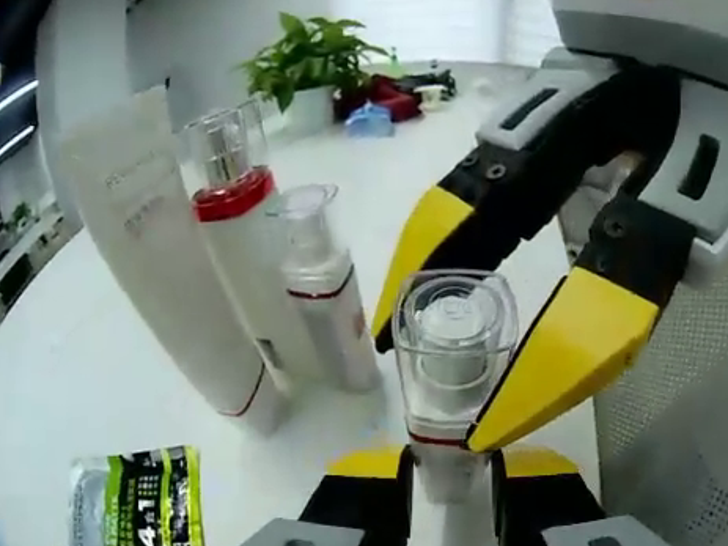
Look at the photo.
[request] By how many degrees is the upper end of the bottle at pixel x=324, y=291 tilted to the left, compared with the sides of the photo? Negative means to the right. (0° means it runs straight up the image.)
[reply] 17
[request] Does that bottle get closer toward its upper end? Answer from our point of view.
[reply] Yes
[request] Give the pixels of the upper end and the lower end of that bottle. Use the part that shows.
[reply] x=296, y=188 and x=359, y=393
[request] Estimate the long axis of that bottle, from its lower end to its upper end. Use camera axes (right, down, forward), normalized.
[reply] x=-0.19, y=-0.85, z=-0.50
